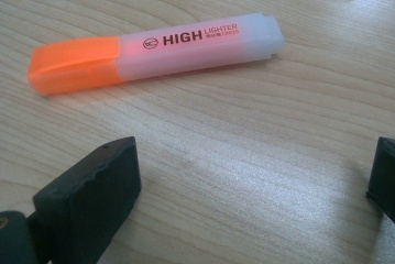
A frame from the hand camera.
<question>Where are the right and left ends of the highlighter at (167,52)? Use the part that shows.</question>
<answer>(282,33) and (26,75)</answer>
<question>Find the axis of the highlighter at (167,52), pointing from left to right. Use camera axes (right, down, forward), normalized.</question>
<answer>x=0.98, y=-0.19, z=-0.06</answer>
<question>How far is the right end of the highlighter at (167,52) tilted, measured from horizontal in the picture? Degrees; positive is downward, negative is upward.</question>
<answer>-9</answer>
